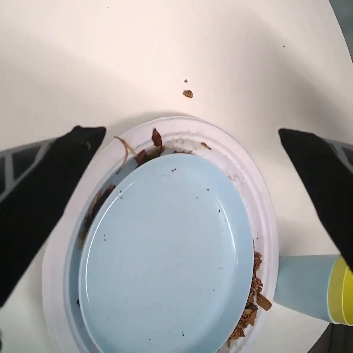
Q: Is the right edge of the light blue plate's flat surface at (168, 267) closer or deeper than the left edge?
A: deeper
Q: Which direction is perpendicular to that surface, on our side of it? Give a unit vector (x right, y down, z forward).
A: [0.62, 0.00, -0.78]
